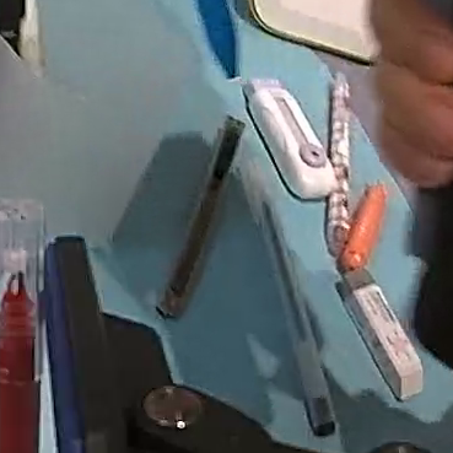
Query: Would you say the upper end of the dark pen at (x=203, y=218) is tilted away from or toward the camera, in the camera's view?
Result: Away
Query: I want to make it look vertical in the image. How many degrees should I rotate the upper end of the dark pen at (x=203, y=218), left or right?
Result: Turn it left by 18 degrees
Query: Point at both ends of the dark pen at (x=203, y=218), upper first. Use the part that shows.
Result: (x=234, y=117) and (x=169, y=319)
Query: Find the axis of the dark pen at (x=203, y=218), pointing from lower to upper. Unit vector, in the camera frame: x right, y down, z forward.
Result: (0.20, -0.72, 0.66)
